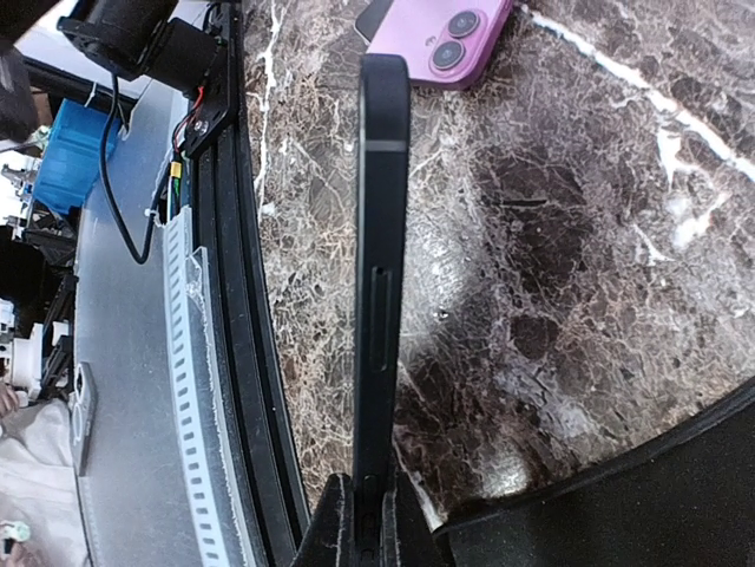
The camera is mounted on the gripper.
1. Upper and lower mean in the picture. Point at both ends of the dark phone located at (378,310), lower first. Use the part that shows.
(365,566) and (388,54)
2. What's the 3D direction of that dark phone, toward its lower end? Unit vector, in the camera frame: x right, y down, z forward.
x=-0.04, y=0.94, z=0.34
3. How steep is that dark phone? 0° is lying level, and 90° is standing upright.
24°
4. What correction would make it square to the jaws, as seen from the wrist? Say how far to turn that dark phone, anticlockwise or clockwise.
turn it anticlockwise by 2°
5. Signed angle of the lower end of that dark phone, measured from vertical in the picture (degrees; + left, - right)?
3
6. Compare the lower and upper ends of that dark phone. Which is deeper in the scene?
lower
